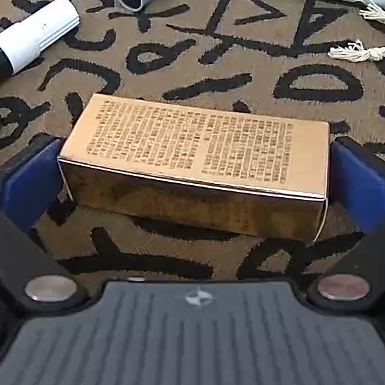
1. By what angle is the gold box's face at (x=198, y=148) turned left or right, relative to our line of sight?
left by 4°
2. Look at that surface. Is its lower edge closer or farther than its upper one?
closer
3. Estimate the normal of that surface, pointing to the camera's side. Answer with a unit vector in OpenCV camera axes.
(-0.06, -0.55, -0.83)
